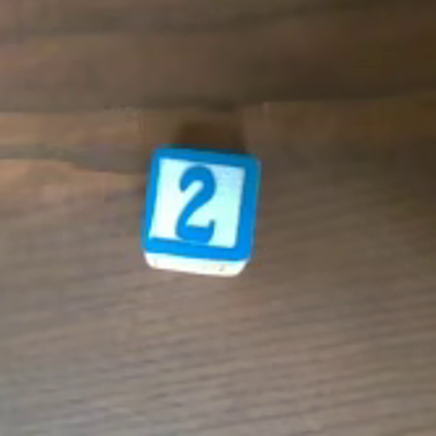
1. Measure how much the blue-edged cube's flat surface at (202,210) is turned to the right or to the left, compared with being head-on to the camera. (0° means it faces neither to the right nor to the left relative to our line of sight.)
0°
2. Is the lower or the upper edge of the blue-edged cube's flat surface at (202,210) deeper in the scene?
upper
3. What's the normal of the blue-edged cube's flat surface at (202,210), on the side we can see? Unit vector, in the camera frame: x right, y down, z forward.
(0.01, -0.18, -0.98)
